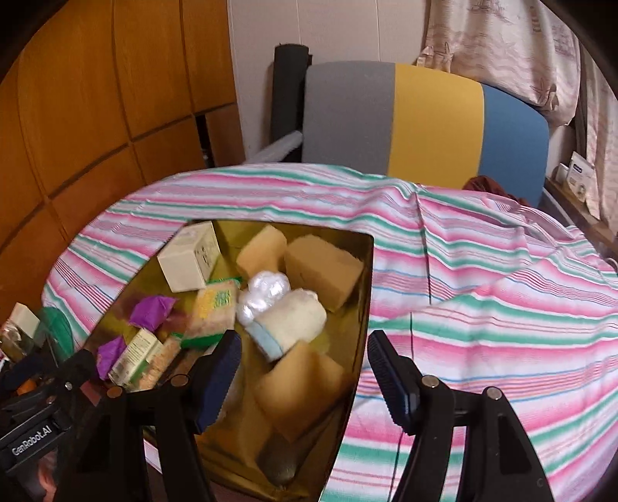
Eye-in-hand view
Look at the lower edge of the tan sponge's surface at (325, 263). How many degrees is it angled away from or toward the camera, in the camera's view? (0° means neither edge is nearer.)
36° toward the camera.
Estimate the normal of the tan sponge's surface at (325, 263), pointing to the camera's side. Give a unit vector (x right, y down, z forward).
x=0.02, y=-0.63, z=-0.78
